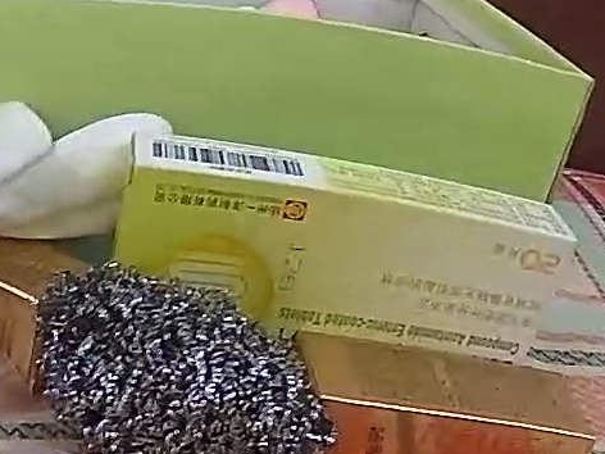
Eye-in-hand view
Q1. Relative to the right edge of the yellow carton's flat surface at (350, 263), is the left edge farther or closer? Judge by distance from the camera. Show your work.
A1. Normal (right, down, forward): (0.17, 0.45, -0.88)
Result: Closer

